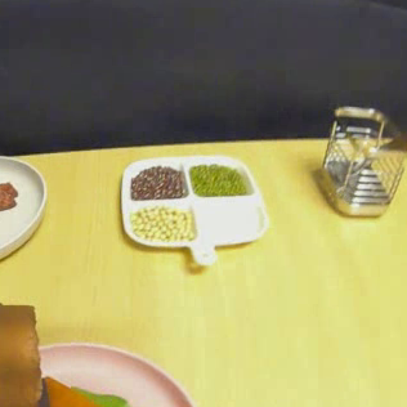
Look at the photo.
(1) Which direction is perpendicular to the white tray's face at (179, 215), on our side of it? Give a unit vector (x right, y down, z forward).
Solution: (0.07, -0.76, -0.64)
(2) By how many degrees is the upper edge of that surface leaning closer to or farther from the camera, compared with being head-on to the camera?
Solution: 48 degrees farther from the camera
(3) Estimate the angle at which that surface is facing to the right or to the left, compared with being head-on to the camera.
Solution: 3 degrees to the right
